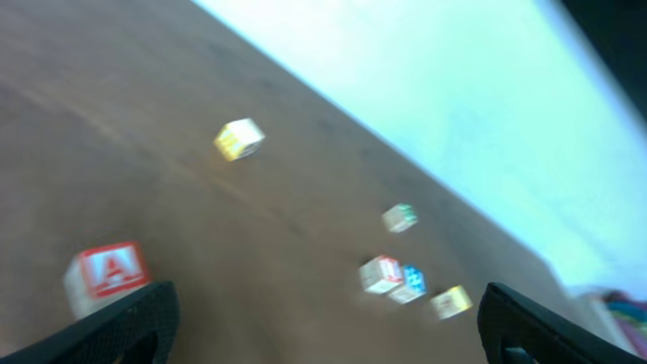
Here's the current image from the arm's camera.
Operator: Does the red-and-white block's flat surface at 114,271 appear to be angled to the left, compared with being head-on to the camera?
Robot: No.
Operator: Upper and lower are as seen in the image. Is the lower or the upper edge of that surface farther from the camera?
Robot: The upper edge.
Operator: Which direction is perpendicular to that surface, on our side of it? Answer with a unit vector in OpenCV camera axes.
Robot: [0.63, -0.59, -0.50]
